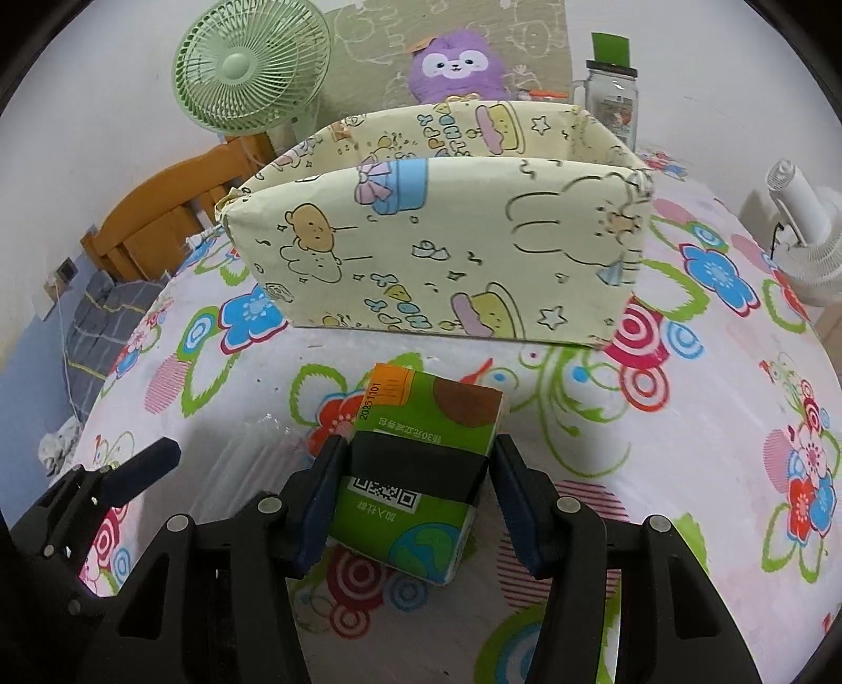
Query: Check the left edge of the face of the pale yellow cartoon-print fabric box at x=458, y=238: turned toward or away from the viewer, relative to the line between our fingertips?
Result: Away.
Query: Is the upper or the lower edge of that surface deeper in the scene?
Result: Lower.
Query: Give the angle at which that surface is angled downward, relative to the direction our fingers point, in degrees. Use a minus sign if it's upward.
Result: 42
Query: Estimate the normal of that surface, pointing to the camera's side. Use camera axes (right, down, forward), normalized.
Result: (-0.17, 0.79, -0.59)
